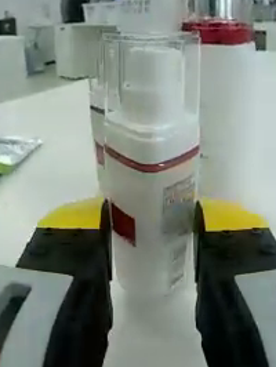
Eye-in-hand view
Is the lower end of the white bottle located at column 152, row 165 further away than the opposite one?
Yes.
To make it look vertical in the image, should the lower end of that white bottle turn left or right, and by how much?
0 degrees.
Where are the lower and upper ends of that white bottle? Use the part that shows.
column 150, row 295 and column 153, row 33
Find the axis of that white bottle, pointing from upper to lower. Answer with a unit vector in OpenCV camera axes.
[0.01, 0.88, 0.47]
